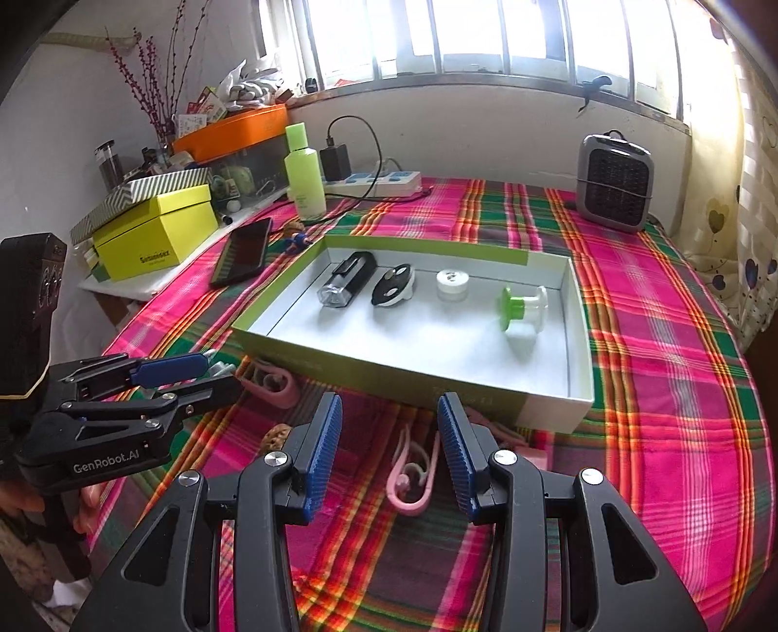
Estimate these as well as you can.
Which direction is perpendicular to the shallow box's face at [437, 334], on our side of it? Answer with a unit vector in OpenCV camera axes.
[-0.13, -0.74, -0.66]
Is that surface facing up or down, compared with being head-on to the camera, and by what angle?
Up by 44 deg
